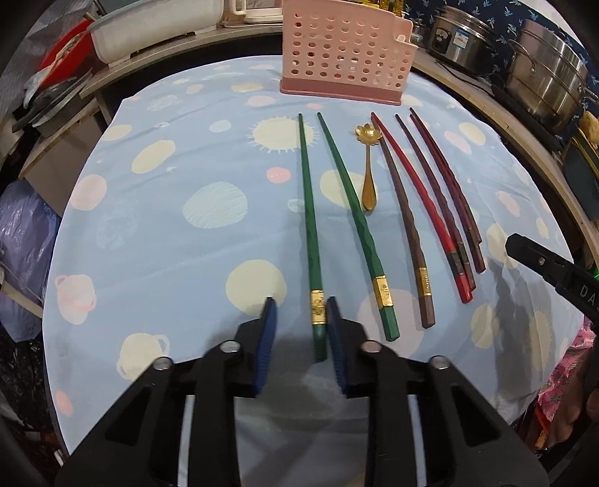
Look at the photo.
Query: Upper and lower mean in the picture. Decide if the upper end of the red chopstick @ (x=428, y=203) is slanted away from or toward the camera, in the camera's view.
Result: away
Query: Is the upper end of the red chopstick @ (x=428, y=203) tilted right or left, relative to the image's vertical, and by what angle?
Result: 27° left
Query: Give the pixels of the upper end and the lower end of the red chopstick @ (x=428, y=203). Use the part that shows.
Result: (x=372, y=113) and (x=468, y=302)
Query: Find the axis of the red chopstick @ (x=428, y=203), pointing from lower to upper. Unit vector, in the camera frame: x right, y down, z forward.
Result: (-0.12, -0.86, 0.50)
